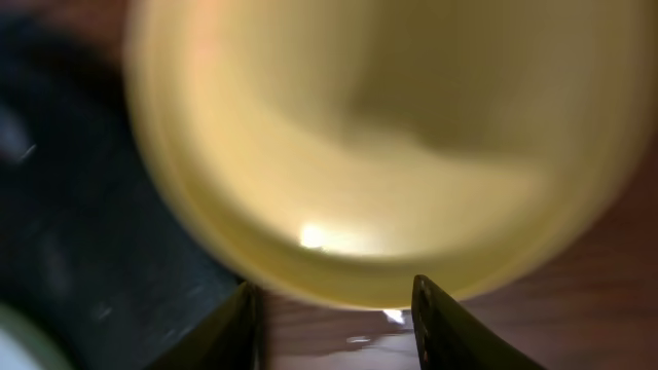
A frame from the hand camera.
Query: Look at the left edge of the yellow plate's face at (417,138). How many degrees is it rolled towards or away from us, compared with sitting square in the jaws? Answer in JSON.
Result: {"direction": "away", "degrees": 11}
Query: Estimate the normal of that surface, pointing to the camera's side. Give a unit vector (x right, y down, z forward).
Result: (-0.20, 0.24, -0.95)
